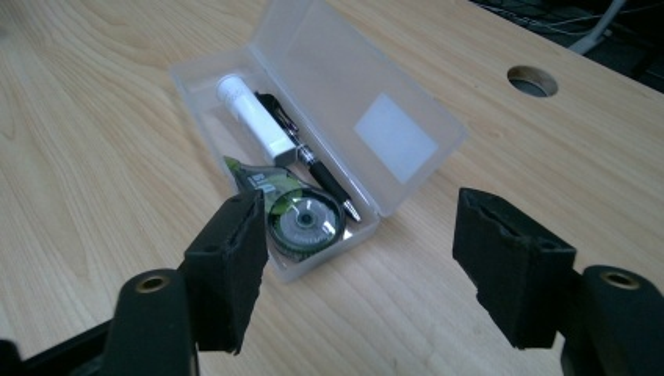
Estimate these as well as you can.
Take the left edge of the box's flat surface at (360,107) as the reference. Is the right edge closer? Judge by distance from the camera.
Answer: yep
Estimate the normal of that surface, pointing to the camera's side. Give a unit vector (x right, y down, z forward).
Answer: [-0.67, 0.00, -0.75]
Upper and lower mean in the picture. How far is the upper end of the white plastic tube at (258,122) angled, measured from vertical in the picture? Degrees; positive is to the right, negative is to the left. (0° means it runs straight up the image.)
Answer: -40
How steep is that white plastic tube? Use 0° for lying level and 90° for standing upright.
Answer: 1 degree
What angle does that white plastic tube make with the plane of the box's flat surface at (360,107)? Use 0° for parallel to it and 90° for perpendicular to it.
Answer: 5 degrees
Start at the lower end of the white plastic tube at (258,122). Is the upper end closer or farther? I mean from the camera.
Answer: farther
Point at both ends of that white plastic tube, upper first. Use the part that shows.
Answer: (222,78) and (291,162)
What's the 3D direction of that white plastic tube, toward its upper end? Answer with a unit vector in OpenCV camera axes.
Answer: [-0.59, -0.69, 0.42]
